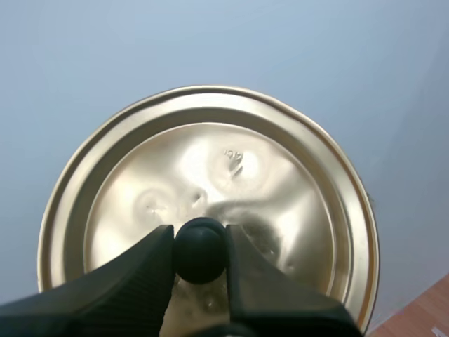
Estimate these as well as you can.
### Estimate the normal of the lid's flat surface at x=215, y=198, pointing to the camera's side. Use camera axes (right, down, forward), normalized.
[-0.06, -0.09, -0.99]

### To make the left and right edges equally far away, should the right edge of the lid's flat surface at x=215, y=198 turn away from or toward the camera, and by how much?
Turn it away from the camera by 5°

